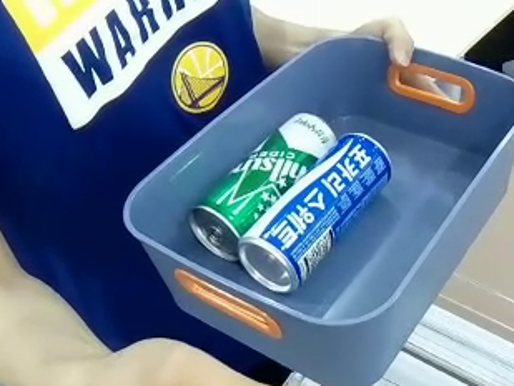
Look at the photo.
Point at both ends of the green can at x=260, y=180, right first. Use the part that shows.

x=324, y=121 and x=199, y=240

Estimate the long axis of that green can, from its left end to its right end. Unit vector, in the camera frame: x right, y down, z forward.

(0.62, -0.61, 0.49)

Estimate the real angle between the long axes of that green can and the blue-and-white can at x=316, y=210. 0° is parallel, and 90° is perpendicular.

1°

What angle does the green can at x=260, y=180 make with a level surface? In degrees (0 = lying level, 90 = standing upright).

3°

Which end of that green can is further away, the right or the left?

the right end

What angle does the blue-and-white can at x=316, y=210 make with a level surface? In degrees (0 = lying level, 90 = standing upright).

2°

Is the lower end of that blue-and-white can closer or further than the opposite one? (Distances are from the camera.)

closer

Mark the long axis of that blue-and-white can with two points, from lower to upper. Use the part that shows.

x=255, y=278 and x=379, y=144

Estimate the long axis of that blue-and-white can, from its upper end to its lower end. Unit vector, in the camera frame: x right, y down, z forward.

(-0.61, 0.62, -0.49)

